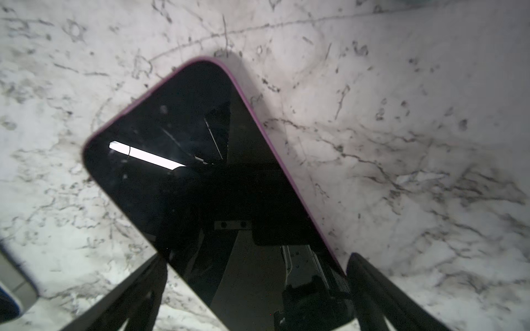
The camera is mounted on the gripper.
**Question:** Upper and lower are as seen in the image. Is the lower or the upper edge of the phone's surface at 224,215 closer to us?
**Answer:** the upper edge

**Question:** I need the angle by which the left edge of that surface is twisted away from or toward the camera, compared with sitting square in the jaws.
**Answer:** 0°

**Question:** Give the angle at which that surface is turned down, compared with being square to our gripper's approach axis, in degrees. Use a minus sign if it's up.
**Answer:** -10

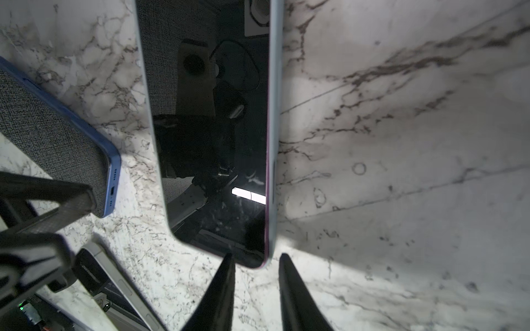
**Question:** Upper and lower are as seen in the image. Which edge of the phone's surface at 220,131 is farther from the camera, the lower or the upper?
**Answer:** the lower edge

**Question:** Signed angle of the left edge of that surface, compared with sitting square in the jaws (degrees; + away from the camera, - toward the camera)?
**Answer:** 21

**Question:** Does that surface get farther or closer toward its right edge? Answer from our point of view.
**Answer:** closer

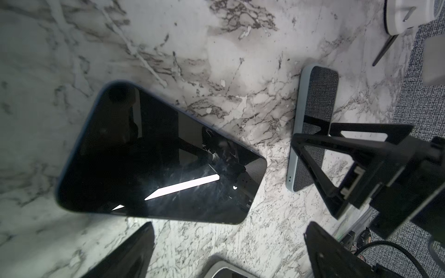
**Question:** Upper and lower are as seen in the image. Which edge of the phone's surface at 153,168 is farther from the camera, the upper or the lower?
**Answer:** the lower edge

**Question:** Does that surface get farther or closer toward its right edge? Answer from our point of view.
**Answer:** farther

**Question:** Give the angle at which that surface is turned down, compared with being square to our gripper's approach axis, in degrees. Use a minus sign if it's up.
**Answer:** -10

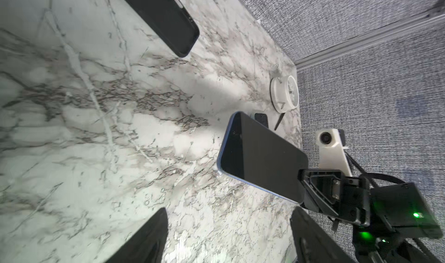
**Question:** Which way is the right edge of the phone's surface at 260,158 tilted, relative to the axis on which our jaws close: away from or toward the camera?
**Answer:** away from the camera

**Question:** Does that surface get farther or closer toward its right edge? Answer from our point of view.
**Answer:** farther

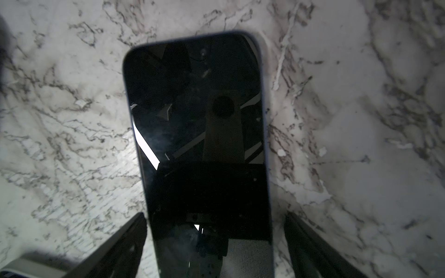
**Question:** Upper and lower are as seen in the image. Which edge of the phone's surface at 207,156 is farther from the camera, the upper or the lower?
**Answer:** the lower edge

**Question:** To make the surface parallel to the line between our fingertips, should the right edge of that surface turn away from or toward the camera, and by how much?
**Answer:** turn it 3° away from the camera

